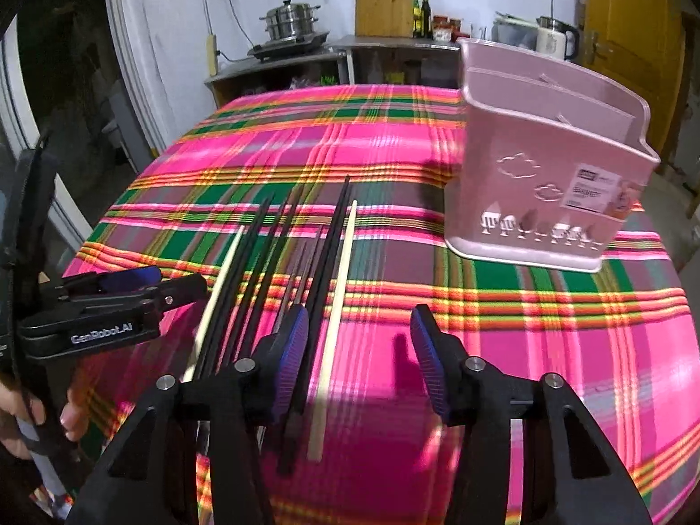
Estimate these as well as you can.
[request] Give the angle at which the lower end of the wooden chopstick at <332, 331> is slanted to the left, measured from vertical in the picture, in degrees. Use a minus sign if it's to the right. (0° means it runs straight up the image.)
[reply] 10
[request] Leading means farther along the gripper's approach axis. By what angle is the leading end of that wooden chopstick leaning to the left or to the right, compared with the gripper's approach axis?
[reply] right by 8°
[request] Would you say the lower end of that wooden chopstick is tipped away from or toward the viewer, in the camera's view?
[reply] toward
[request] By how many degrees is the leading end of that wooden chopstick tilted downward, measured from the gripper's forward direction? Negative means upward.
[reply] -34
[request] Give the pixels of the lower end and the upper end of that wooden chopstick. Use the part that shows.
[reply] <311, 461> and <355, 200>
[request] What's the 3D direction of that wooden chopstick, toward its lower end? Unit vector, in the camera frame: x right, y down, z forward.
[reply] [-0.13, 0.79, -0.60]
